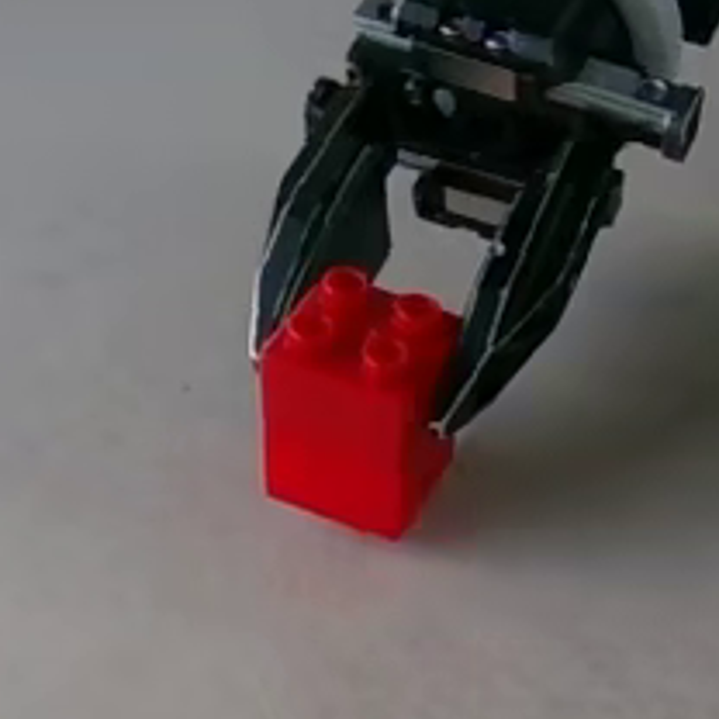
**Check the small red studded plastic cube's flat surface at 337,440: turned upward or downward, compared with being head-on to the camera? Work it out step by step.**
Normal (right, down, forward): (-0.44, 0.45, -0.78)
Result: Down

